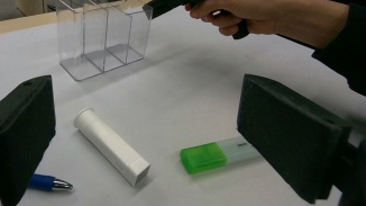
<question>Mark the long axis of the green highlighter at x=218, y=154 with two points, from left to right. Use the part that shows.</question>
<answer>x=182, y=162 and x=257, y=145</answer>
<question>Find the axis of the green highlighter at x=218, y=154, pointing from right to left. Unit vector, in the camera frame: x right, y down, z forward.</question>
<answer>[-0.87, 0.14, -0.47]</answer>
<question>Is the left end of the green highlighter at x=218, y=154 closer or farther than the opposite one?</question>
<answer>closer</answer>
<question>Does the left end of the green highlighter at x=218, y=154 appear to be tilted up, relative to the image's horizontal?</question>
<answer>no</answer>
